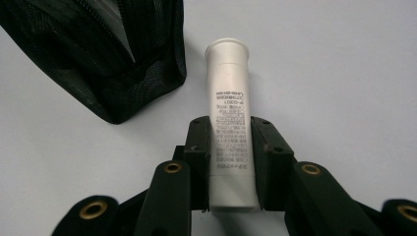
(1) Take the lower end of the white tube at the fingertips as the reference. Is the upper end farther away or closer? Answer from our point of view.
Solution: farther away
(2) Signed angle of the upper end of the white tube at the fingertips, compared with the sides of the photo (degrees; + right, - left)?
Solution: -3
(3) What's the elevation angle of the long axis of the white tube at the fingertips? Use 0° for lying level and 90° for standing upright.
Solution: 8°
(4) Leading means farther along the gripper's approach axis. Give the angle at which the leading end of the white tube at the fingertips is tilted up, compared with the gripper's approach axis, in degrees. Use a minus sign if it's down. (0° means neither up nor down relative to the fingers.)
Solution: 48
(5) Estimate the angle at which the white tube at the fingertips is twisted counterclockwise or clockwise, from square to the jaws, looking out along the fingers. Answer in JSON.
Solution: {"direction": "none", "degrees": 0}
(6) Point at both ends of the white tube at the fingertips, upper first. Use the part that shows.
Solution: <226, 39> and <234, 208>
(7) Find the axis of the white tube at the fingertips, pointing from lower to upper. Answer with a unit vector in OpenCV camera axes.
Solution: (0.00, -0.92, 0.40)
